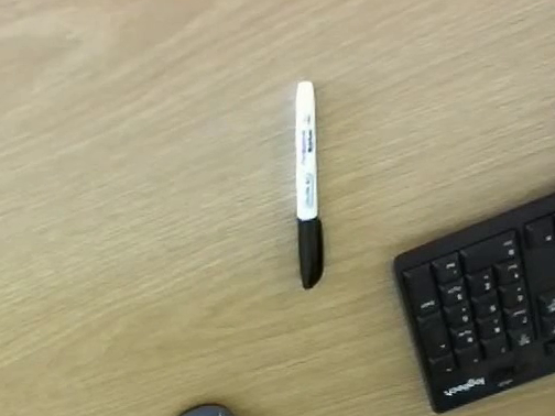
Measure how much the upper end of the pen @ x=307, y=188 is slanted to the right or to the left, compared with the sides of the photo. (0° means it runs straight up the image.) Left by 3°
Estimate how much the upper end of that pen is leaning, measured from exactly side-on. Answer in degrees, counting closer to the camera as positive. 19
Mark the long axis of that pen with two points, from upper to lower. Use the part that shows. x=302, y=81 and x=312, y=288
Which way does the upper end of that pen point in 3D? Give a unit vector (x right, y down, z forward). x=-0.08, y=-0.93, z=-0.35
